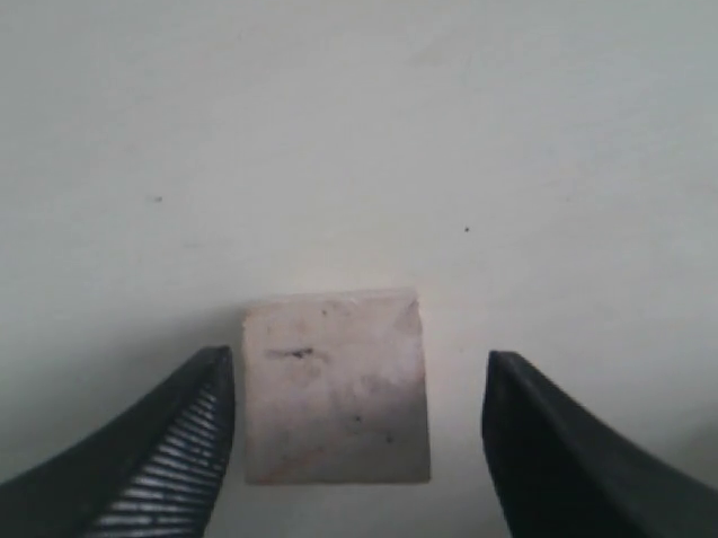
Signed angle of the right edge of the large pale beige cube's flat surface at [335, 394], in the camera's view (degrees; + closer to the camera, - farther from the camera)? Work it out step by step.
Normal (right, down, forward): x=-0.09, y=-0.01, z=-1.00
Result: 8
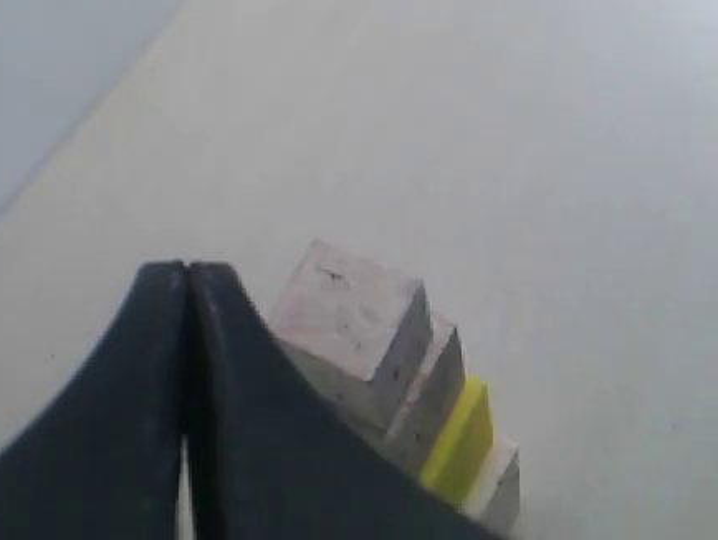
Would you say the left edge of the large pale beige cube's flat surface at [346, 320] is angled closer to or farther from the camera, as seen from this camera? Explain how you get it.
Normal (right, down, forward): x=-0.14, y=-0.43, z=-0.89
Result: Farther
